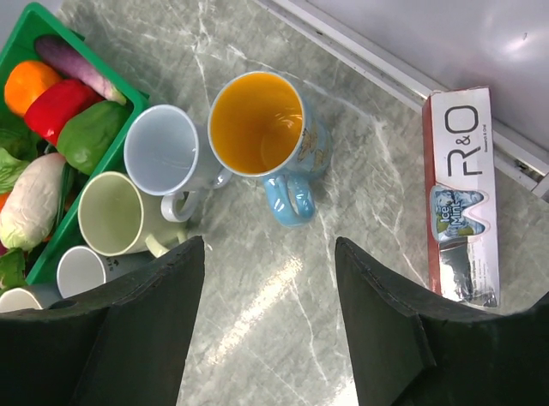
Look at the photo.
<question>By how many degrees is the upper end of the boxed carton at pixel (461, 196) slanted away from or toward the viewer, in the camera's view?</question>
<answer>away from the viewer by 4°</answer>
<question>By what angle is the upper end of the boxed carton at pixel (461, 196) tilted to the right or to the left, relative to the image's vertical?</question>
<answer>to the left by 2°</answer>
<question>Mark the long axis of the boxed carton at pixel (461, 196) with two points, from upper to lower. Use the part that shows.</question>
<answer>(456, 89) and (464, 304)</answer>
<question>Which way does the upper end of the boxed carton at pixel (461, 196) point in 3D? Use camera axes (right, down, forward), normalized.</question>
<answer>[0.00, -1.00, 0.07]</answer>
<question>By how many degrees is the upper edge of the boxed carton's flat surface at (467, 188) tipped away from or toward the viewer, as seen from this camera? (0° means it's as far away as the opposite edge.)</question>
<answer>away from the viewer by 6°</answer>
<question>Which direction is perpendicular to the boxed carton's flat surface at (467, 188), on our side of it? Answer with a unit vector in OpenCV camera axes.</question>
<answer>[-0.31, -0.07, -0.95]</answer>
